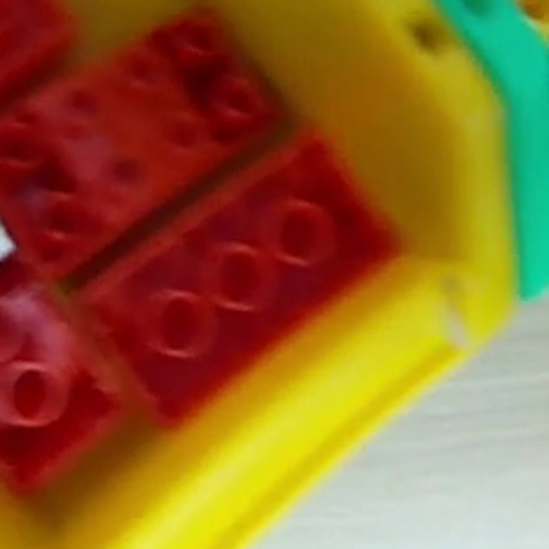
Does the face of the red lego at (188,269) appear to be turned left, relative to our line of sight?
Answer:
no
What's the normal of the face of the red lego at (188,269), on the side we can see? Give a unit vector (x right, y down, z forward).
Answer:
[0.24, -0.04, -0.97]
